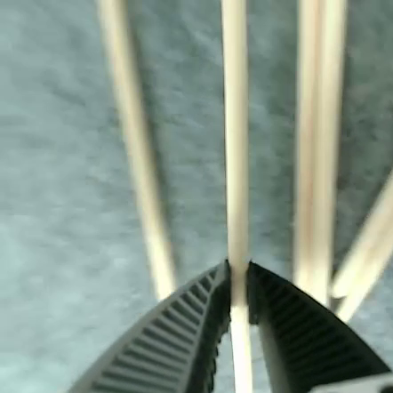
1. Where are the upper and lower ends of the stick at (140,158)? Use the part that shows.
(110,0) and (166,297)
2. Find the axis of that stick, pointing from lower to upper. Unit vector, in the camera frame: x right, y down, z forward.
x=-0.13, y=-0.95, z=-0.28
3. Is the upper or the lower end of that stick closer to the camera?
upper
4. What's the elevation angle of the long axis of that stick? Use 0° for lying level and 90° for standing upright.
0°
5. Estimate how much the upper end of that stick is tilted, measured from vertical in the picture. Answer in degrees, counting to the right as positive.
-11
